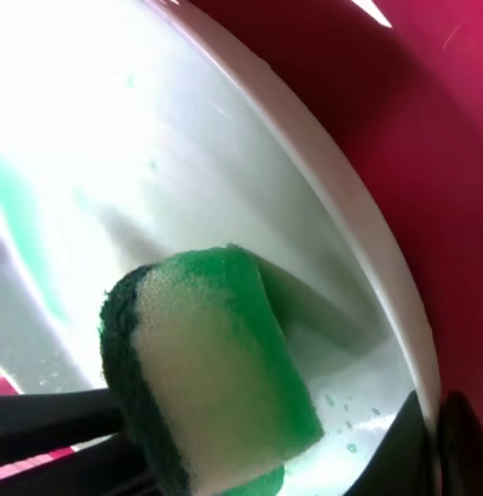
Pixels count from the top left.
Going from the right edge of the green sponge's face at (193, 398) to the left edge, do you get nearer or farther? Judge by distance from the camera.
farther
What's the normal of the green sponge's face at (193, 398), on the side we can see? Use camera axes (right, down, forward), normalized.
(-0.28, 0.00, -0.96)
